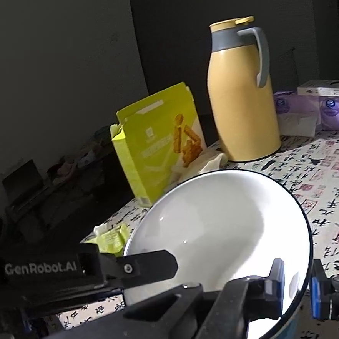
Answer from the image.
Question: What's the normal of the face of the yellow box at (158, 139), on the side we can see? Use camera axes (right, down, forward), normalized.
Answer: [0.68, -0.04, -0.73]

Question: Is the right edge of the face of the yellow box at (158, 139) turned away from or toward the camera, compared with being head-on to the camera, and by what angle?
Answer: 41° away

